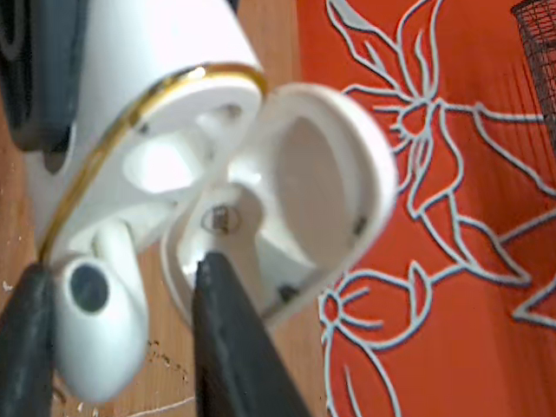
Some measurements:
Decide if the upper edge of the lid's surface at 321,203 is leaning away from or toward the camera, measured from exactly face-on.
toward
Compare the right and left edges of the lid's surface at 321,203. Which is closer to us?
right
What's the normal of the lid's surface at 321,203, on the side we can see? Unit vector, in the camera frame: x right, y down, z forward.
[-0.65, 0.19, -0.74]
